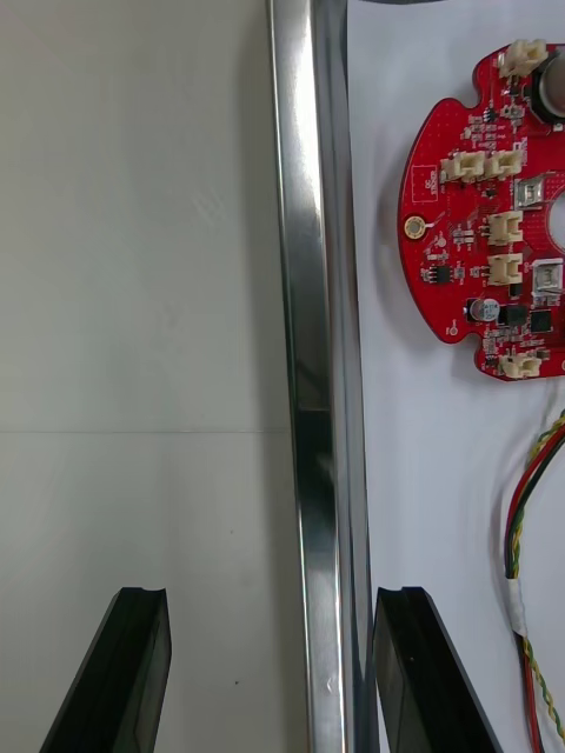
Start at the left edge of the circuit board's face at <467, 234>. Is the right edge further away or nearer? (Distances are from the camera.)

Further away.

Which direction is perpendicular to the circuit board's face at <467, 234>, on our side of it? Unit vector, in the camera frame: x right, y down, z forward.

[0.16, 0.17, -0.97]

